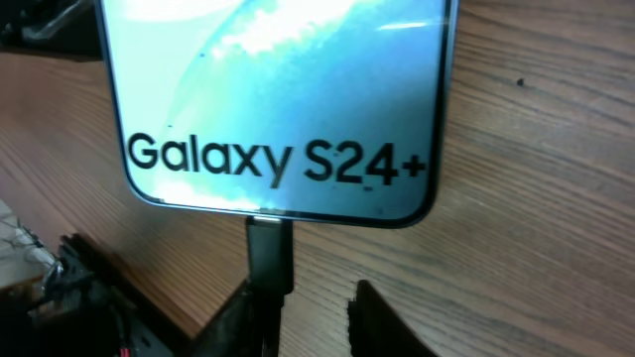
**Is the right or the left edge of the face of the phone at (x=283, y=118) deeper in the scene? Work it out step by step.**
Normal (right, down, forward): (-0.19, 0.25, -0.95)
Result: Left.

